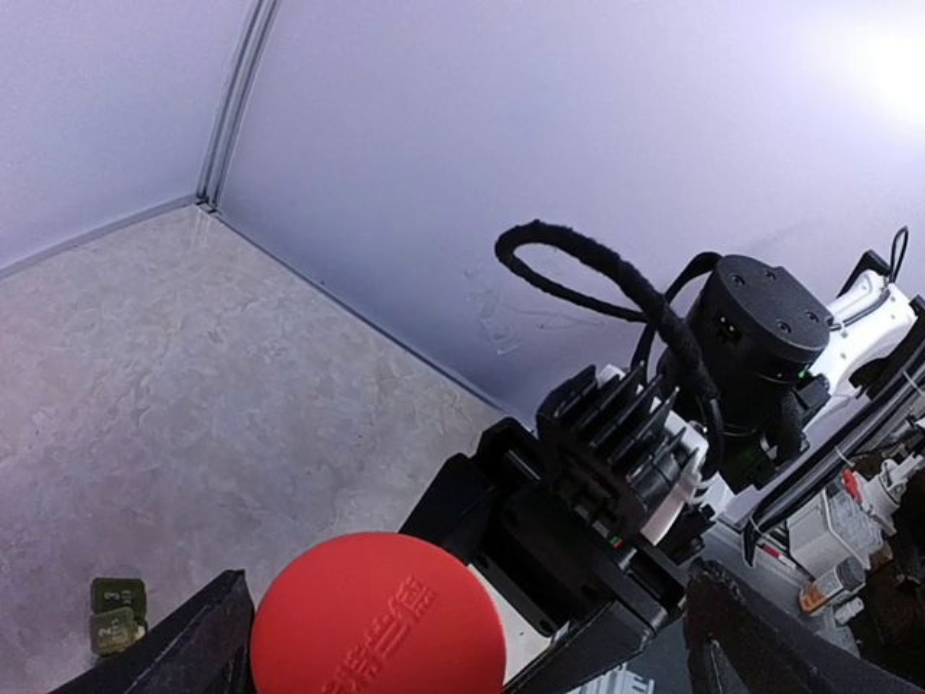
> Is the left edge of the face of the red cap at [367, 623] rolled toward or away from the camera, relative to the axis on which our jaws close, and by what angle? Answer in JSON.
{"direction": "toward", "degrees": 15}
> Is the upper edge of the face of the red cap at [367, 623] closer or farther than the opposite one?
Farther
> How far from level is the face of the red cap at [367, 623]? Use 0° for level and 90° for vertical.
15°
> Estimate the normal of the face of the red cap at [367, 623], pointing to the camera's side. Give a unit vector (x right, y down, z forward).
x=0.23, y=-0.68, z=-0.70
